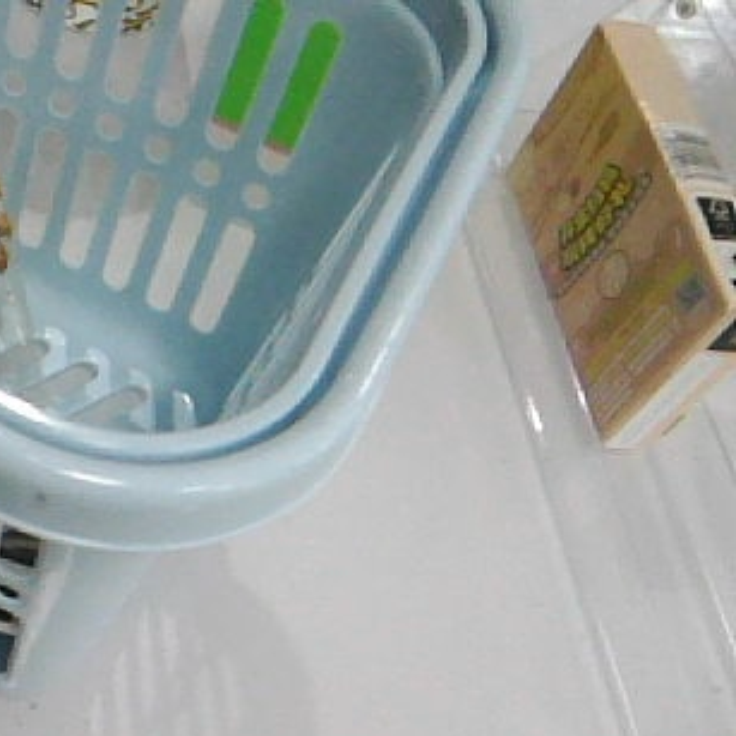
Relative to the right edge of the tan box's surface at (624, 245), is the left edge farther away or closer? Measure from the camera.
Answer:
Farther away
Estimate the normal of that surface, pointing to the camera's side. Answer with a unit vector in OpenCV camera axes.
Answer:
[-0.91, -0.06, -0.40]
